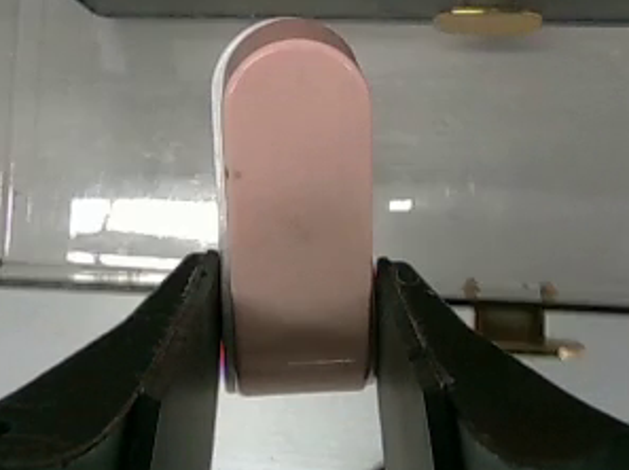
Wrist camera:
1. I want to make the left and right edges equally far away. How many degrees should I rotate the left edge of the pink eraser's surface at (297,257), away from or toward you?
Turn it 3° away from me
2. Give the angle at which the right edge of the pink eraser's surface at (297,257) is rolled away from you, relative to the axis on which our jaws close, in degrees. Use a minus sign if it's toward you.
4
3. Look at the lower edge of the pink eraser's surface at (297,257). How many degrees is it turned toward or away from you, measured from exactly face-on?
20° away
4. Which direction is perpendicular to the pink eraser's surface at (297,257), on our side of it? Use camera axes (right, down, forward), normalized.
(0.07, 0.32, -0.94)
